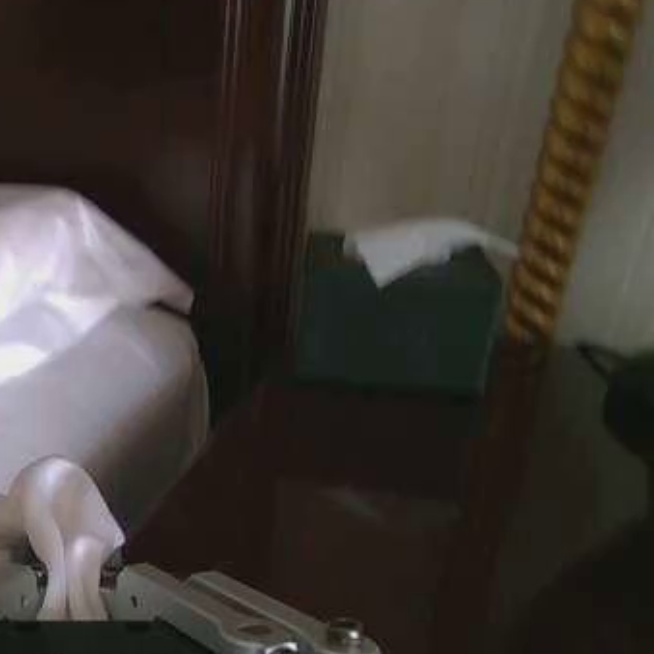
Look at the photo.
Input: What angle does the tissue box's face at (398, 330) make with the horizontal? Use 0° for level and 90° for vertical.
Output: 89 degrees
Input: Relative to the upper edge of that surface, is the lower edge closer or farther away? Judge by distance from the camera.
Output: farther away
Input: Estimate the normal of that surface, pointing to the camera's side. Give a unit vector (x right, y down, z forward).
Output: (0.02, 0.38, -0.93)
